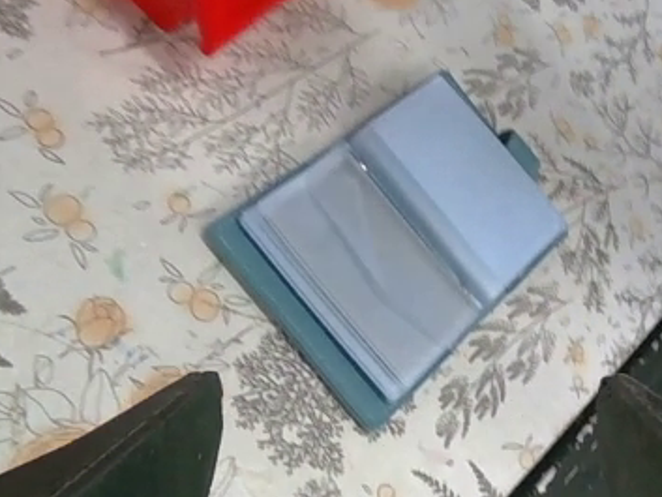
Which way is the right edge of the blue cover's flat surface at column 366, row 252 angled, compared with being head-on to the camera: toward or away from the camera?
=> away
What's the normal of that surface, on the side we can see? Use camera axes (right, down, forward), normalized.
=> (0.40, -0.34, -0.85)
